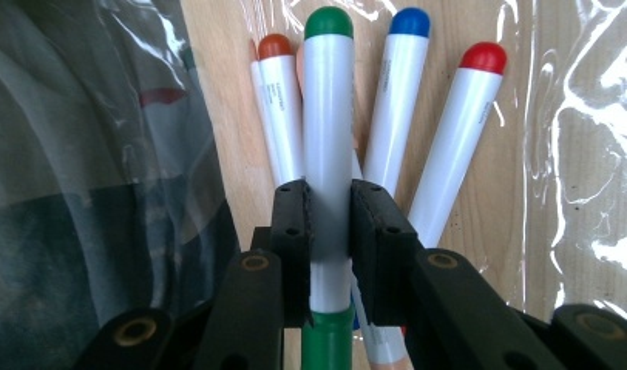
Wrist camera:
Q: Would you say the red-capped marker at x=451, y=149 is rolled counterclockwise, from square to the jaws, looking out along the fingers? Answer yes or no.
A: no
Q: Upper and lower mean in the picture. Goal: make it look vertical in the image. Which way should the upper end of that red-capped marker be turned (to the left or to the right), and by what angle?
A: turn it 19° left
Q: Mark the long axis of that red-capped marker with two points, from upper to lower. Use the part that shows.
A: x=489, y=42 and x=418, y=244
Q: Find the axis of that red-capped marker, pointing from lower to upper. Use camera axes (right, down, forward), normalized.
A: (0.21, -0.93, -0.30)
